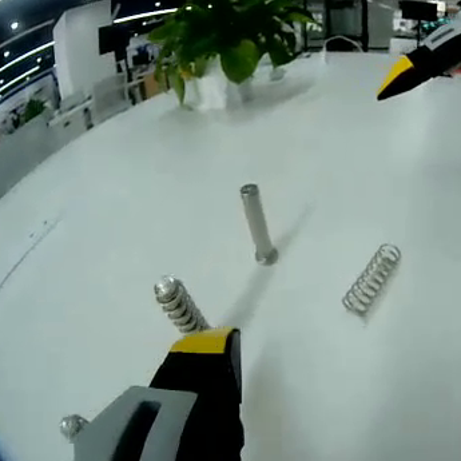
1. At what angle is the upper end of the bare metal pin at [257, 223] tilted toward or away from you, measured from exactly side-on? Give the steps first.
Ends: upper [247, 183]; lower [268, 263]
Axis, lower to upper (right, down, forward): (-0.26, -0.75, -0.61)
Result: Toward by 39°.
